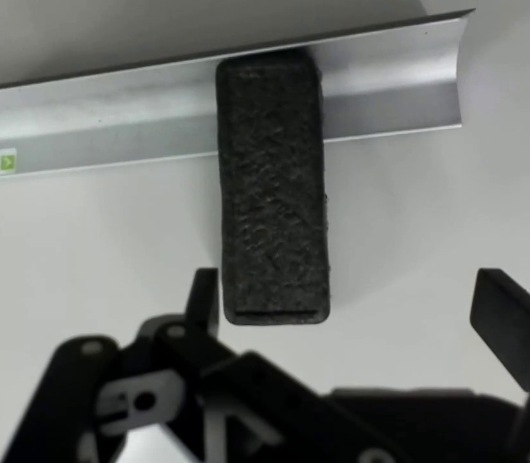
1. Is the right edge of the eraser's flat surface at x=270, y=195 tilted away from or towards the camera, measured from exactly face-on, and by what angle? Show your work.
Normal (right, down, forward): (-0.08, -0.01, -1.00)
Result: Towards by 4 degrees.
